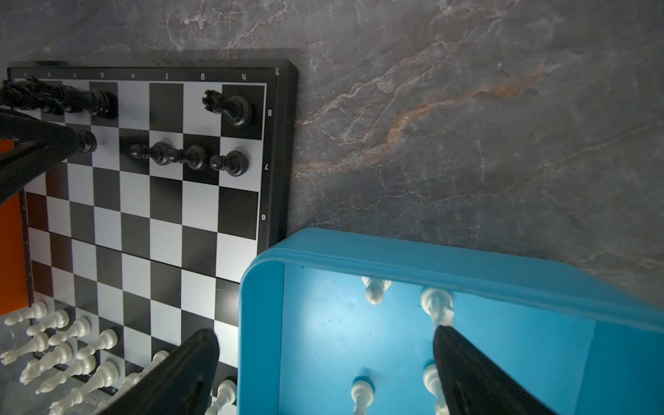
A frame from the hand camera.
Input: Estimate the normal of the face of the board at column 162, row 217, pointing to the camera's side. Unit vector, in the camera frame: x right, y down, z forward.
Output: (-0.24, 0.12, -0.96)
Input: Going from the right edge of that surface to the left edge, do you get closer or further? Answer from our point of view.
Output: further
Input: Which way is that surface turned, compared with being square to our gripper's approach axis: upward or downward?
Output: upward
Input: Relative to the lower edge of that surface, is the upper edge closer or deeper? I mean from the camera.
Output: closer
